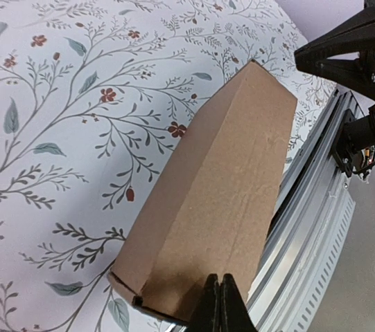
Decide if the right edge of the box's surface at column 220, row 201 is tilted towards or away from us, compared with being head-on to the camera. away from us
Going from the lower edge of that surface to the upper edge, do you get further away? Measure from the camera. yes
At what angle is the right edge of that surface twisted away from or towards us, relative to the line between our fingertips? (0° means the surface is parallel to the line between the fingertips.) away from us by 30 degrees
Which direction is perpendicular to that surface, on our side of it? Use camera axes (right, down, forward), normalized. (0.38, -0.32, -0.87)
